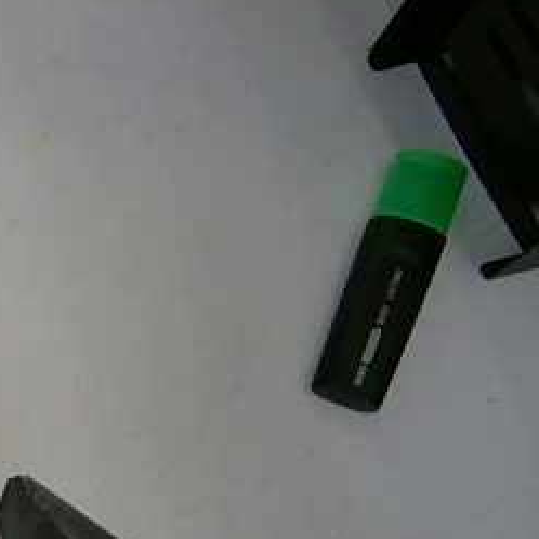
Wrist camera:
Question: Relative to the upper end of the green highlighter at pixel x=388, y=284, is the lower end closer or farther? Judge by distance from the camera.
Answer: Closer.

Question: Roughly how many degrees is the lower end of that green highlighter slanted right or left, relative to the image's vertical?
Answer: 20 deg left.

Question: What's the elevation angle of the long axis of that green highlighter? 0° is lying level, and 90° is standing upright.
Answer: 5 deg.

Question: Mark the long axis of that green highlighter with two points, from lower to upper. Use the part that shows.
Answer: x=343, y=405 and x=437, y=152

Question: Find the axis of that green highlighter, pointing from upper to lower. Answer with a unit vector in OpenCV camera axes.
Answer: (-0.28, 0.85, -0.45)

